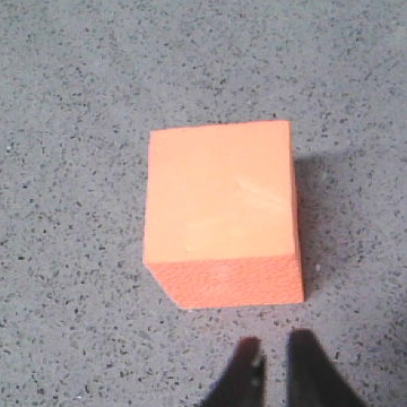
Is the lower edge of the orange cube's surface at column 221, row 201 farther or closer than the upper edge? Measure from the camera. closer
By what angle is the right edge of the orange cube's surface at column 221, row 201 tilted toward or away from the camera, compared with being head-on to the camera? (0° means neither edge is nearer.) toward by 11°
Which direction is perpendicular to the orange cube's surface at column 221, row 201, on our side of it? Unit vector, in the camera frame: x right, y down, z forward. [-0.20, -0.48, -0.85]
